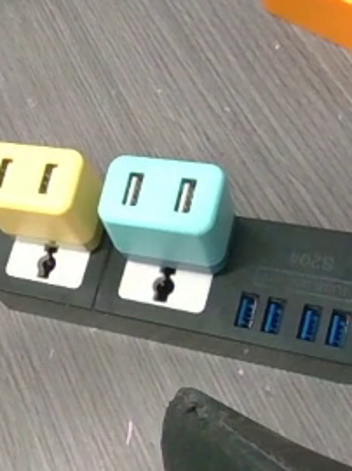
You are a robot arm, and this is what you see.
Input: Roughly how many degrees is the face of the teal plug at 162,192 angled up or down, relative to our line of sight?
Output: Up by 22°
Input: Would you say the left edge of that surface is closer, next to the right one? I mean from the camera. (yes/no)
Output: No
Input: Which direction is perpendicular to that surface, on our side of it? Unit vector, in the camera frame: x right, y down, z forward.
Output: [-0.14, -0.31, -0.94]
